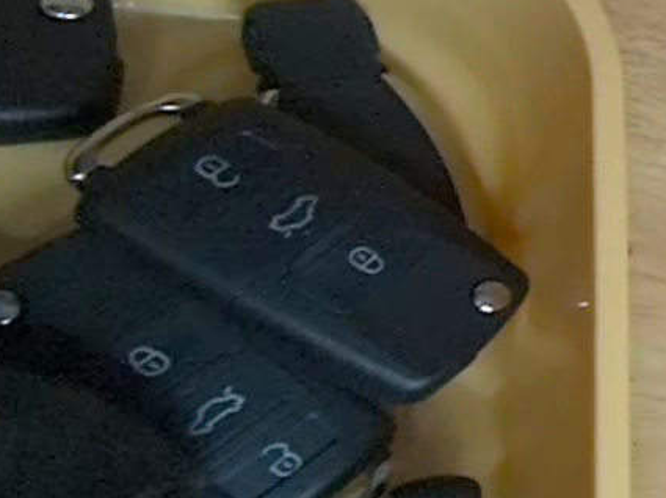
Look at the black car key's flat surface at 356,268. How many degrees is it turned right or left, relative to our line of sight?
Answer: Left by 1 degree.
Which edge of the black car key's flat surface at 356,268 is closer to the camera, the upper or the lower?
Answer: Lower.
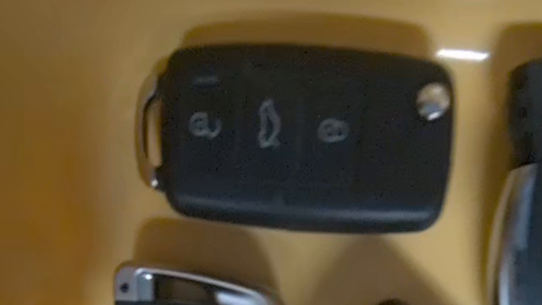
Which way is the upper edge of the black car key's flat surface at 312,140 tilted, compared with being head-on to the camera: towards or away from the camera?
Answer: Away.
